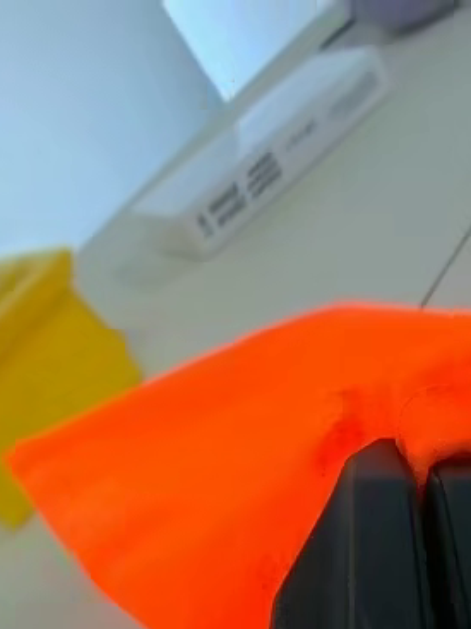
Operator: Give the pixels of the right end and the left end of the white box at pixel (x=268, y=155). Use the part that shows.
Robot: (x=376, y=52) and (x=168, y=252)
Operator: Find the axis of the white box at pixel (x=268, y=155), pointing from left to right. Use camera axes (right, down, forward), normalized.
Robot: x=0.64, y=-0.69, z=0.33
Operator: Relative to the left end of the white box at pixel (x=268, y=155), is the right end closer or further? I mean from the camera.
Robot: further
